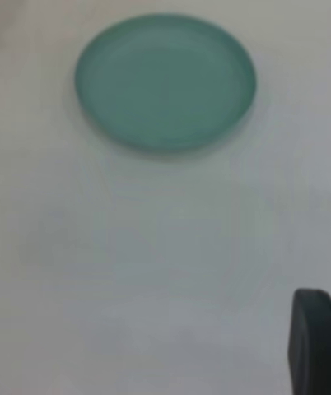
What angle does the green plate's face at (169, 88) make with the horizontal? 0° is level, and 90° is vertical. 1 degree.
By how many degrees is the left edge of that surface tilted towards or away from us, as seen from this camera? 2 degrees towards us.
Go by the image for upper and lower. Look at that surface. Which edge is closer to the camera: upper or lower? The lower edge.
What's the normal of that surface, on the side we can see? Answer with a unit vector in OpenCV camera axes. [0.03, -0.49, -0.87]
